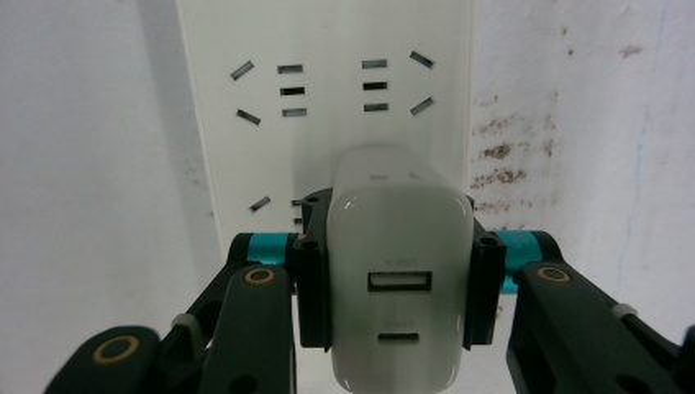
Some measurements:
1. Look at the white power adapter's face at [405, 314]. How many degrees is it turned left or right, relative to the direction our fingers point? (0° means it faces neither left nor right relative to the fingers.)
1° right
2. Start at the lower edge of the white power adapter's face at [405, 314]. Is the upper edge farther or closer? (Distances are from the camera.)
Closer
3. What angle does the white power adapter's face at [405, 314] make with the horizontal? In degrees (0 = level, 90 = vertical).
2°
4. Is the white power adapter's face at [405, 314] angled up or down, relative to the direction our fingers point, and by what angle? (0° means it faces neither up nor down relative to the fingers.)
3° up
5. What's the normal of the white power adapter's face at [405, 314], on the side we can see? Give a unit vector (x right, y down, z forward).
[0.02, 0.26, -0.97]
